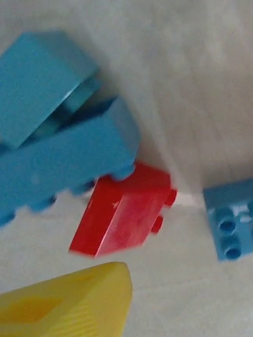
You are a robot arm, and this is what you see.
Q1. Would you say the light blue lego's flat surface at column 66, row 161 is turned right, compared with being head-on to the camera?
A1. No.

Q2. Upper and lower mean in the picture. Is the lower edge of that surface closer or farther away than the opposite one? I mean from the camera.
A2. Farther away.

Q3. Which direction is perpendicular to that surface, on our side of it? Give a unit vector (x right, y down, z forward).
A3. [-0.12, 0.41, -0.91]

